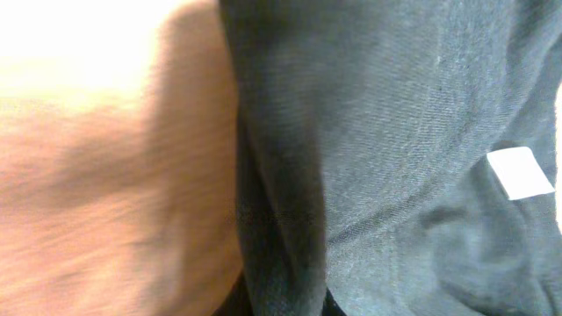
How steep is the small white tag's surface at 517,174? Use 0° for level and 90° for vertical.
1 deg

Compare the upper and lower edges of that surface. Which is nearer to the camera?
The upper edge

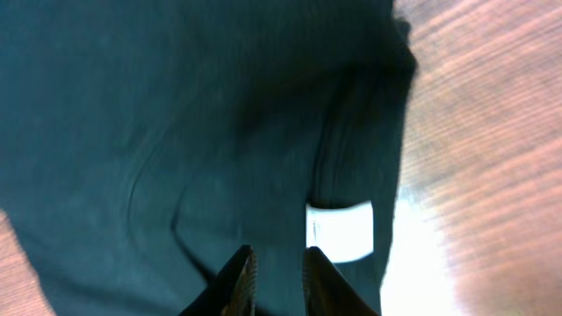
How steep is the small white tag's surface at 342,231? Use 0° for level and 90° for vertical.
4 deg

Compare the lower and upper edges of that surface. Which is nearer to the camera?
The upper edge

